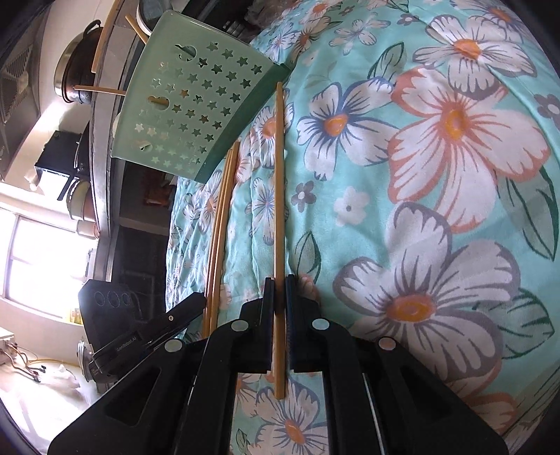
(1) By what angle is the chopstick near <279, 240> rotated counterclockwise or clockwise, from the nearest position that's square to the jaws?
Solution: 0°
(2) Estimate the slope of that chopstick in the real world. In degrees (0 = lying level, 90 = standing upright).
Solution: 0°
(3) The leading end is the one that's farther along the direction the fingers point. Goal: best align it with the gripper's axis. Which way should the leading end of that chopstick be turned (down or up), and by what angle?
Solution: Turn it 62° down
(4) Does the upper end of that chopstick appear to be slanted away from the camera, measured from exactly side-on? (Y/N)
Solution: Y
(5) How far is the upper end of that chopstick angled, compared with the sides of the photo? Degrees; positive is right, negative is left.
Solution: 0
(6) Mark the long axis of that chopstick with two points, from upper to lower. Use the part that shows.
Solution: <279, 82> and <278, 399>
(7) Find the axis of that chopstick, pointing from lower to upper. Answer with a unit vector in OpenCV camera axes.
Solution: x=0.00, y=-0.97, z=0.25
